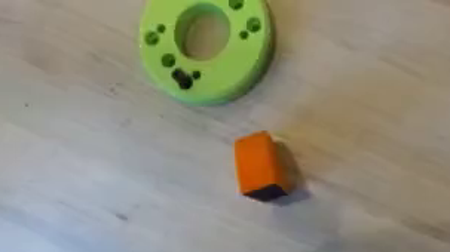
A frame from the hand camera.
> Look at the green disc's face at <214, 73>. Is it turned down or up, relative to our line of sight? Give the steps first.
Normal (right, down, forward): x=-0.20, y=-0.22, z=-0.96
Result: Up.
